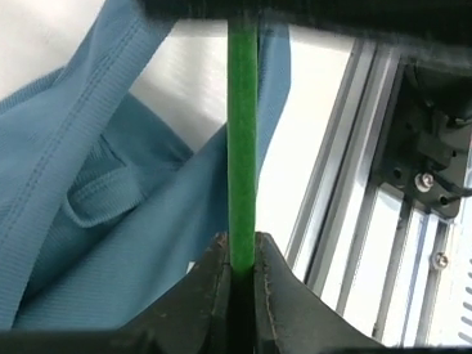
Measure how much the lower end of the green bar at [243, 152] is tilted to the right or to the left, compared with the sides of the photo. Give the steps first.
Ends: lower [244, 278]; upper [241, 23]
Result: 1 deg to the right

